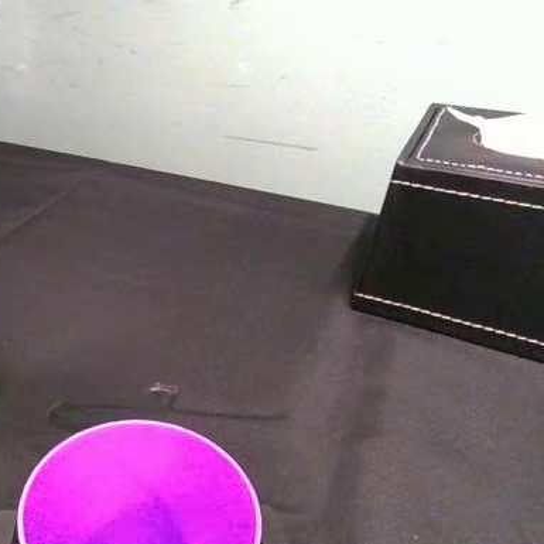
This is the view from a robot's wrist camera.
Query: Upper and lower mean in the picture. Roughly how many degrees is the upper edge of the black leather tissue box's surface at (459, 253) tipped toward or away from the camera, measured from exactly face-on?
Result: toward the camera by 26 degrees
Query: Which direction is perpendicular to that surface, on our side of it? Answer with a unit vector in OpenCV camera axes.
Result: x=-0.32, y=0.46, z=-0.83
